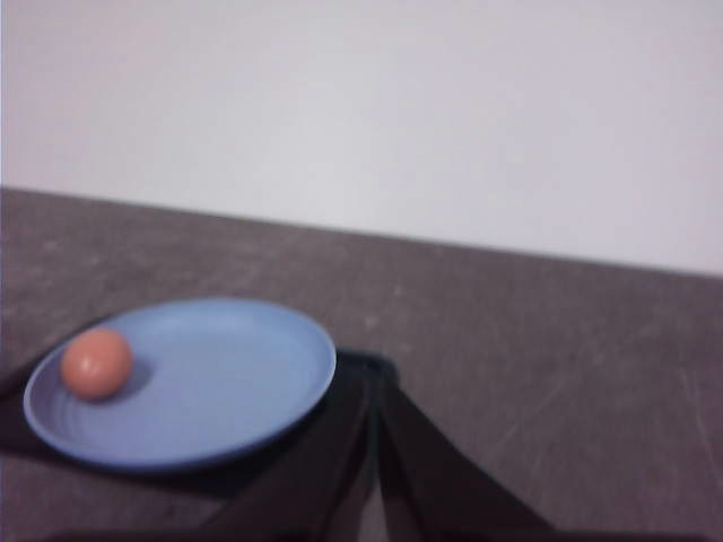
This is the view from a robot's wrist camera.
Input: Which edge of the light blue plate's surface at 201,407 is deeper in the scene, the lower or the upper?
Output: upper
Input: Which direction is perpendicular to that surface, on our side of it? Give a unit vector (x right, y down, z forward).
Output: [0.06, -0.91, -0.41]
